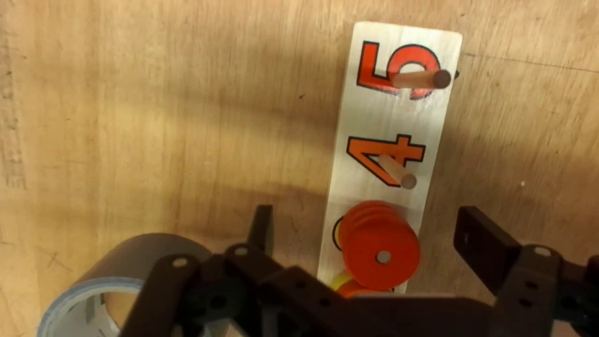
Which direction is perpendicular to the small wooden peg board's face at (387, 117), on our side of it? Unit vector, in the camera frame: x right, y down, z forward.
x=-0.01, y=0.25, z=-0.97
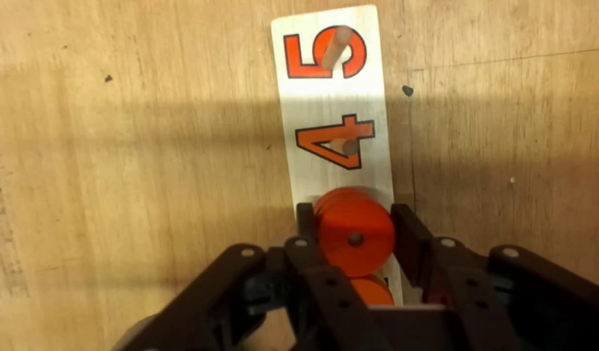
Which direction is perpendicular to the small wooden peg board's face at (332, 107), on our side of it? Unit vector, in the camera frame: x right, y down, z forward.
x=0.01, y=0.13, z=-0.99
